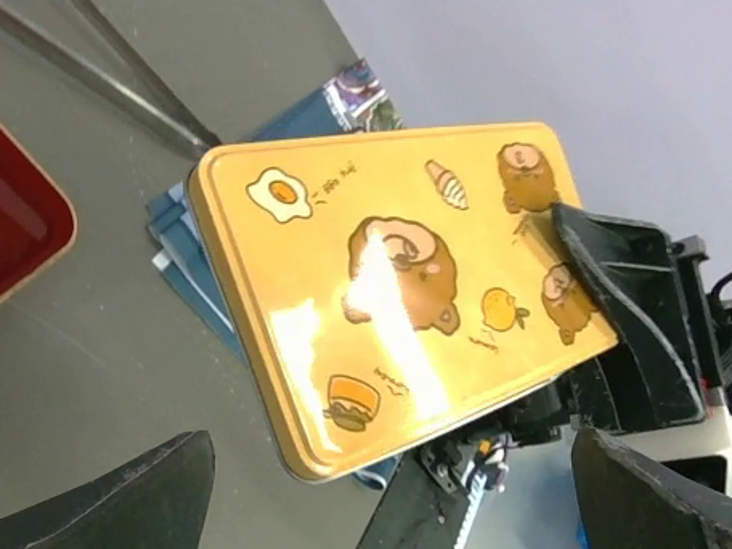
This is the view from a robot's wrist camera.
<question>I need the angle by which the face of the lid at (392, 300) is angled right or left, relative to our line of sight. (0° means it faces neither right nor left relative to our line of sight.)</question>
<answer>35° right</answer>
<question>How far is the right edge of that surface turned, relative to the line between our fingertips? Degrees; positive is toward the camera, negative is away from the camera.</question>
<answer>-34</answer>
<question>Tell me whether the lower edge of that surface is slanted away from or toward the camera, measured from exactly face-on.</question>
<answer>toward</answer>
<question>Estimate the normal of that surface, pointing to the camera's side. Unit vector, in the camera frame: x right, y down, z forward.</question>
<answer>(0.52, -0.32, -0.79)</answer>
